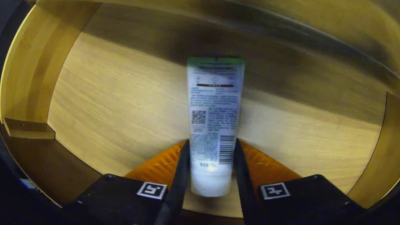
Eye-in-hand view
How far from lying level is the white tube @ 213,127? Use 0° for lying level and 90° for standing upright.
17°
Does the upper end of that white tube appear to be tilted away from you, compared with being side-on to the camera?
no
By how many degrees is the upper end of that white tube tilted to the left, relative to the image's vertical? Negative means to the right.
-1
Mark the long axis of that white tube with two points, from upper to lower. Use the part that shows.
215,57 and 211,196
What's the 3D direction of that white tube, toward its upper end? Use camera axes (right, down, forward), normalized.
(0.01, -0.95, -0.30)
